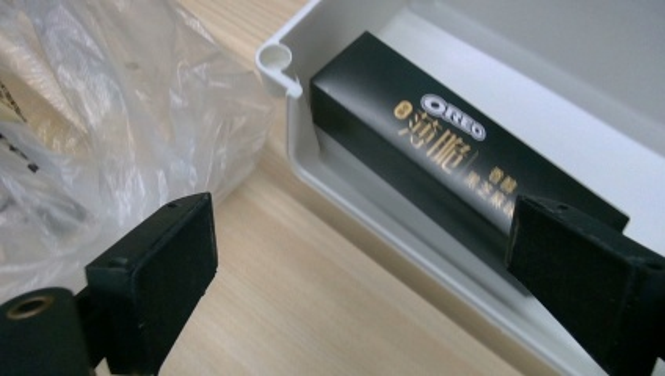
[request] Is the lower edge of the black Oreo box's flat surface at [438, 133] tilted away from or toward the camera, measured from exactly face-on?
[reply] toward
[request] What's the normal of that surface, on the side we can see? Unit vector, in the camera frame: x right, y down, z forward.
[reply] (-0.01, -0.31, -0.95)
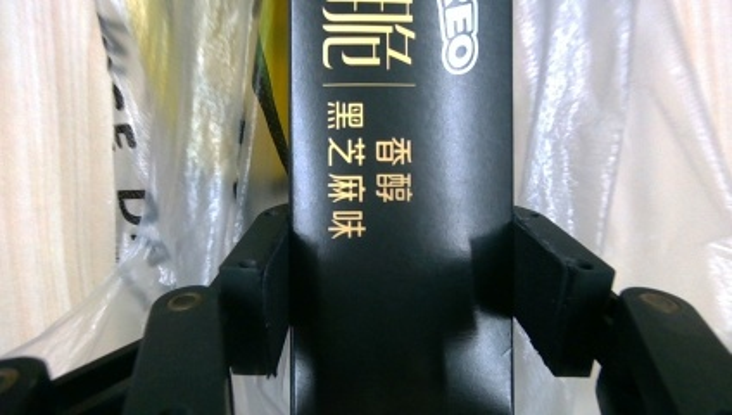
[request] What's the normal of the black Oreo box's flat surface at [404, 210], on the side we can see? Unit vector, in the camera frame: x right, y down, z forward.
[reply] (0.03, 0.00, -1.00)
